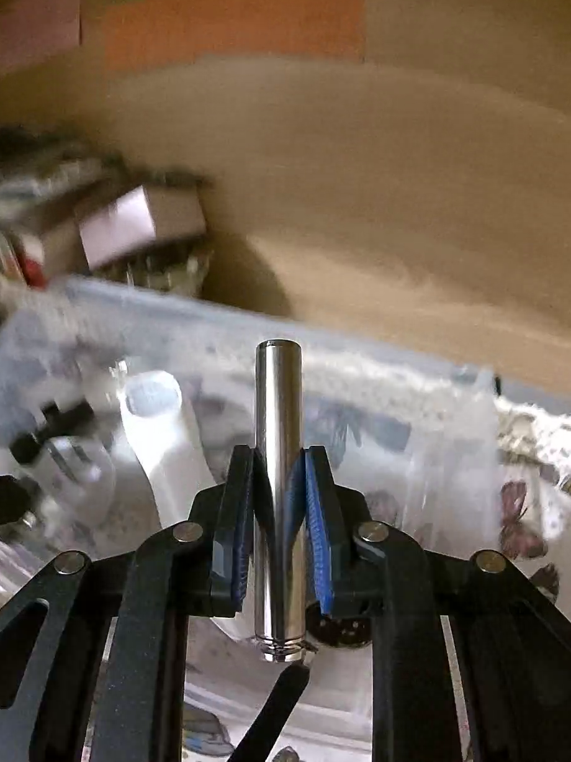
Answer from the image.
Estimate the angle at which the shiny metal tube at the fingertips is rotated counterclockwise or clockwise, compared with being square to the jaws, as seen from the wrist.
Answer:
0 degrees
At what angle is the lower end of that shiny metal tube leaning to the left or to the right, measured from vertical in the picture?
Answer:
0 degrees
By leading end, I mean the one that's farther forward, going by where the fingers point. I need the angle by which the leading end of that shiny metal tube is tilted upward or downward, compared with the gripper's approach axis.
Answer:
55 degrees up
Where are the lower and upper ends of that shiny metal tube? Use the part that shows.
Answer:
(280, 661) and (278, 339)
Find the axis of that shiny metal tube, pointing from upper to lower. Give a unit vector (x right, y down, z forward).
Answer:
(0.01, 0.95, -0.31)
